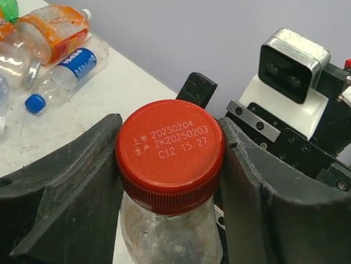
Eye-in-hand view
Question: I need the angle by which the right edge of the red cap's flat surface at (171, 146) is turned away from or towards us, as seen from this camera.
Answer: towards by 1 degree

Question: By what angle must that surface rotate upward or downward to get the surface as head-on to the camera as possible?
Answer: turn it down by 29 degrees

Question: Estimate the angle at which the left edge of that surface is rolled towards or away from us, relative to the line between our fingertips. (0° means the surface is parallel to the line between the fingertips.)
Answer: towards by 1 degree

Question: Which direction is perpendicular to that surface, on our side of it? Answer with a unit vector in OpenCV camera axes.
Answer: [-0.01, -0.53, -0.85]

